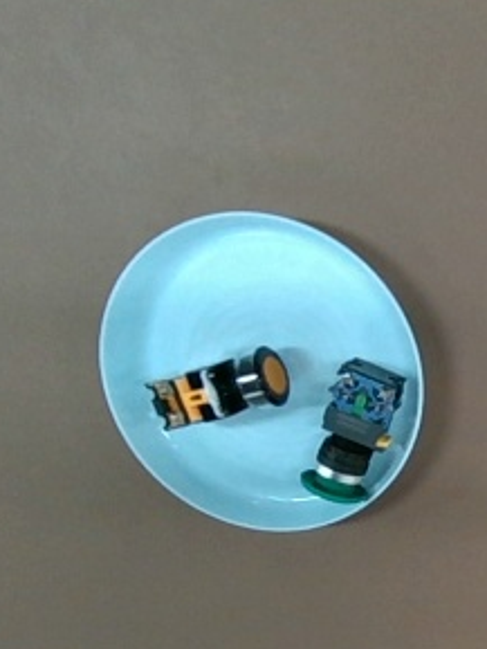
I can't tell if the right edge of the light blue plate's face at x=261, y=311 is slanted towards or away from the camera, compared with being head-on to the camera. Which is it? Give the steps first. Normal (right, down, forward): (-0.41, 0.14, -0.90)
Result: Towards
